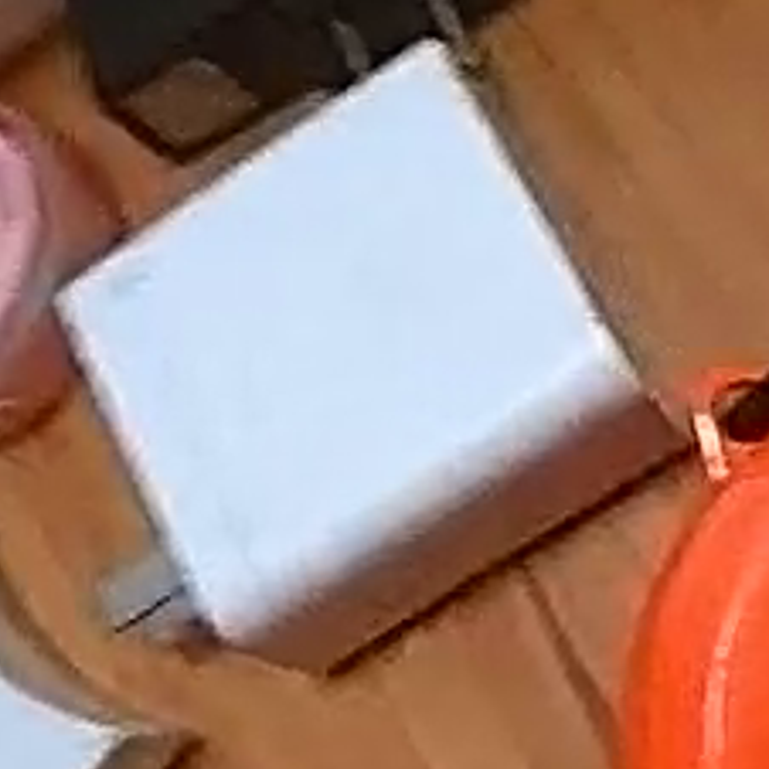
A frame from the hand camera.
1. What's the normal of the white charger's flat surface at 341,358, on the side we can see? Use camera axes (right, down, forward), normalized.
[-0.35, -0.25, -0.90]
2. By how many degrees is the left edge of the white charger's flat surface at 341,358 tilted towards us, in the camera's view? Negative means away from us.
-23
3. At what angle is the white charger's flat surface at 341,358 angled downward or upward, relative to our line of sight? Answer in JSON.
{"direction": "up", "degrees": 16}
